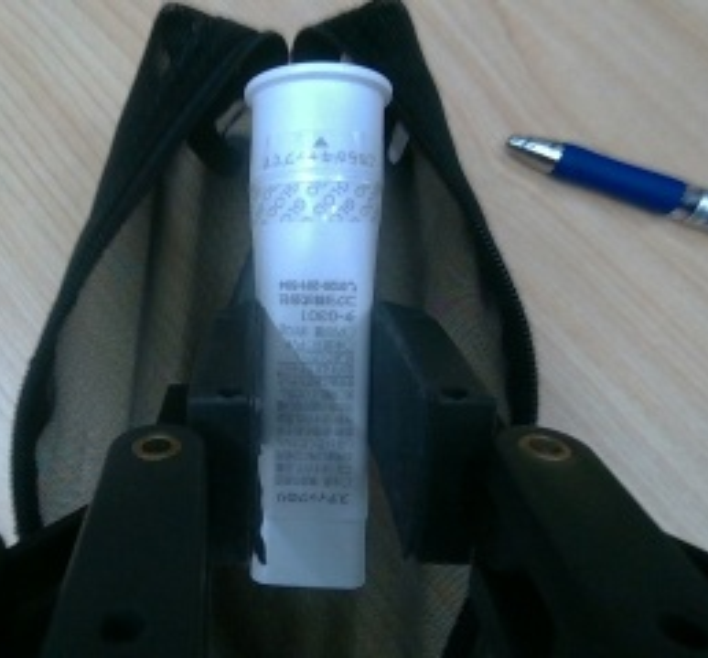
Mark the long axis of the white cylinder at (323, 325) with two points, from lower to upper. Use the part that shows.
(325, 586) and (321, 63)

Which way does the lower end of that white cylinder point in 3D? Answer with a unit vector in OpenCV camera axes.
[0.01, 1.00, 0.04]

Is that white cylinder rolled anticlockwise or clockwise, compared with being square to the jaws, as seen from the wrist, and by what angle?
anticlockwise by 1°

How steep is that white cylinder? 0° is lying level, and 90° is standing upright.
16°

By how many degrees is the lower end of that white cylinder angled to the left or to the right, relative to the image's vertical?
0°

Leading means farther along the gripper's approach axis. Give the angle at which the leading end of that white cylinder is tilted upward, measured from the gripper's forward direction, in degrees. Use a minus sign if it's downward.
75

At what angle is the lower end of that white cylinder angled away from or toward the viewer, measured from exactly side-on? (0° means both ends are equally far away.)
away by 2°

